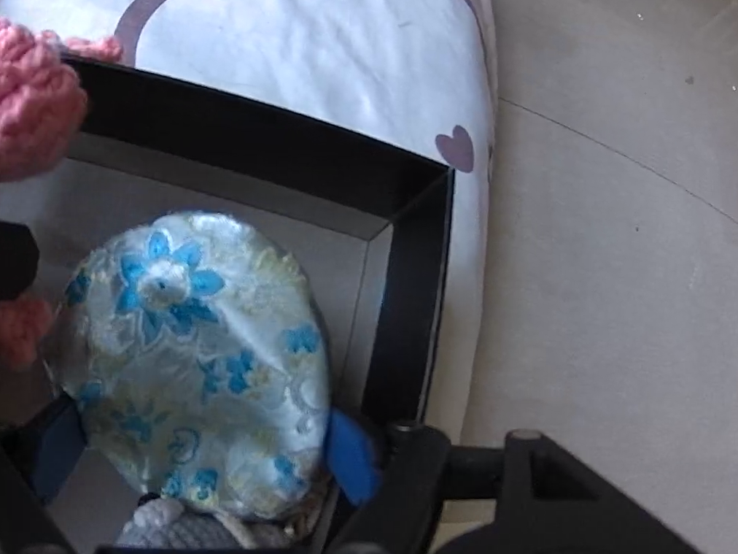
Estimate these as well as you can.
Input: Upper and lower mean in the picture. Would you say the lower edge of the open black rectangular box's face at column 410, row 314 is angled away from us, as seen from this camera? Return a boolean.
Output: false
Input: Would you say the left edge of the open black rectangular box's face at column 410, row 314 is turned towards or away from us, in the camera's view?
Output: away
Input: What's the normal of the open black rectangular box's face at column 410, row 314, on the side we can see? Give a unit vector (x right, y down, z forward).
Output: x=-0.92, y=-0.26, z=-0.31
